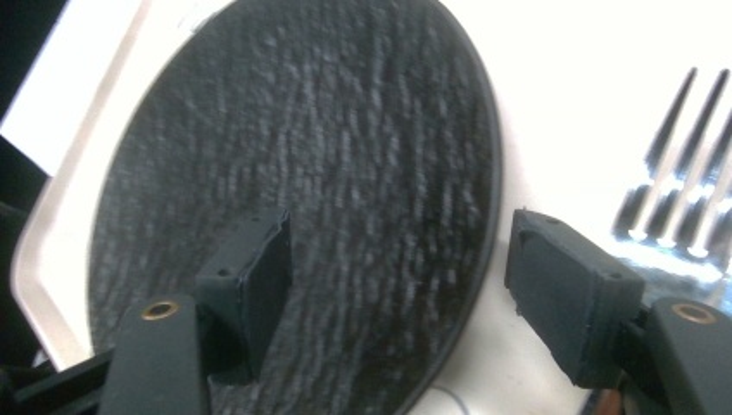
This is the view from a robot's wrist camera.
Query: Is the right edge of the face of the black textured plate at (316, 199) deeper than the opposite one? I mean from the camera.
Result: no
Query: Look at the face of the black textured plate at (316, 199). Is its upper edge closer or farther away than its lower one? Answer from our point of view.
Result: farther away
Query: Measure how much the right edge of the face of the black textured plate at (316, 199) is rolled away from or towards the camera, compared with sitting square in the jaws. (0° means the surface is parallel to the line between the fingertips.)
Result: 26° towards
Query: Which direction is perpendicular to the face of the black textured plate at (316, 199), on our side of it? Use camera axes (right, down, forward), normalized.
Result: x=-0.43, y=-0.23, z=-0.87
